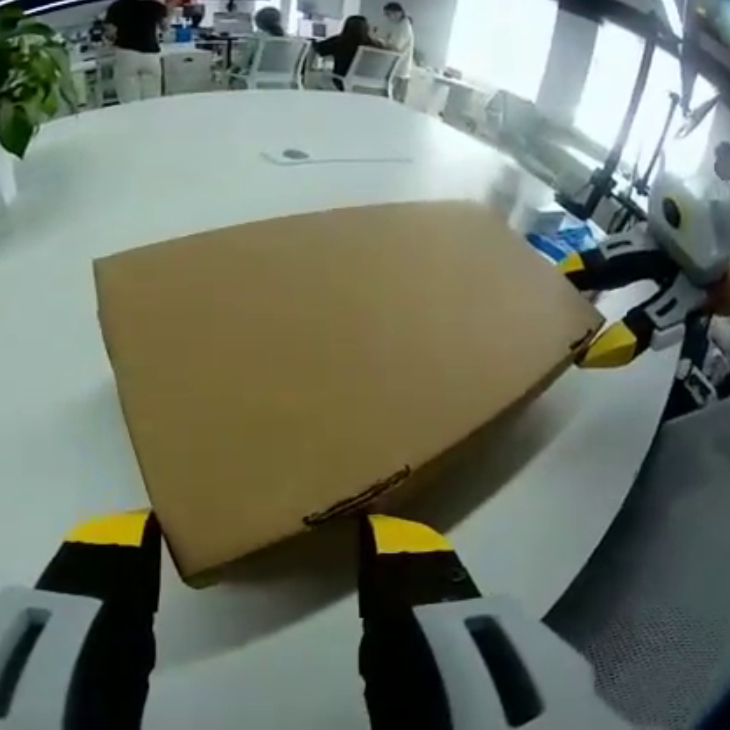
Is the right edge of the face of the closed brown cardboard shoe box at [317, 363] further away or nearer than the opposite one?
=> further away
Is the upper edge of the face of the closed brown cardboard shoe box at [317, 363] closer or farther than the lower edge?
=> farther
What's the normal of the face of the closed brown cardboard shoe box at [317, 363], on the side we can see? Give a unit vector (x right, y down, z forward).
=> [0.29, -0.59, -0.76]
